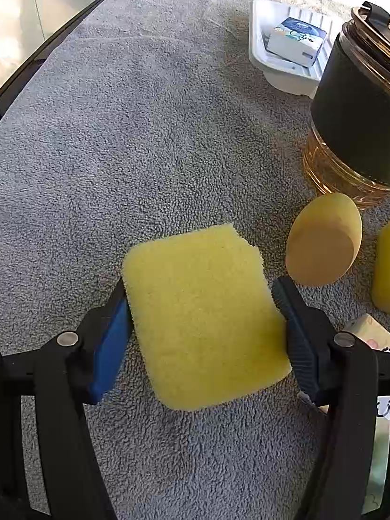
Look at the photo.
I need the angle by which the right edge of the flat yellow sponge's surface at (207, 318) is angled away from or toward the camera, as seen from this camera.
5 degrees away from the camera.
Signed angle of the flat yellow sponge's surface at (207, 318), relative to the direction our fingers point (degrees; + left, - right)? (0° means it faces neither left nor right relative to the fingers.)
-4
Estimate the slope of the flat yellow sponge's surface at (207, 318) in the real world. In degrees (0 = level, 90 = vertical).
4 degrees.
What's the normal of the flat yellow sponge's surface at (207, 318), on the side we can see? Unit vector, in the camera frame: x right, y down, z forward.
x=0.04, y=-0.27, z=-0.96
